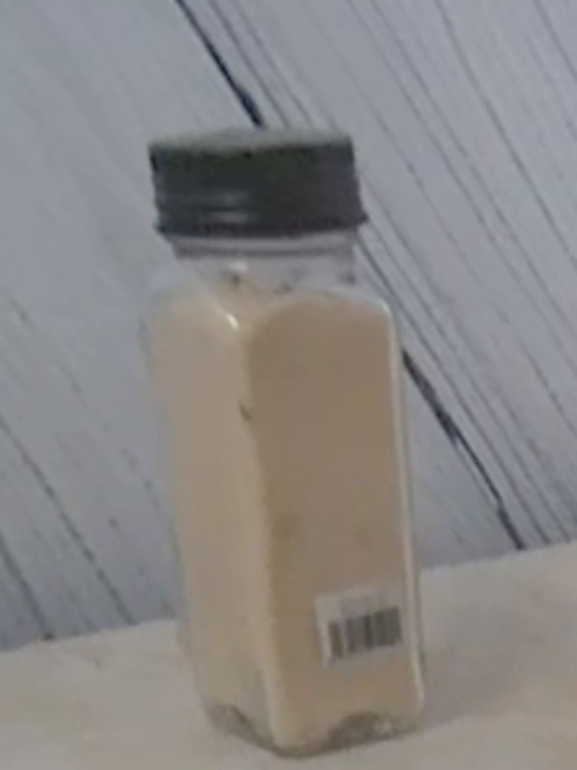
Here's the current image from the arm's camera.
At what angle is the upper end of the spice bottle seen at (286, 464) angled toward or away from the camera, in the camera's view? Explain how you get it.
Ends: upper (248, 132); lower (320, 752)
Axis, lower to upper (right, down, forward): [-0.07, -0.99, -0.09]
Result: 7 degrees toward the camera
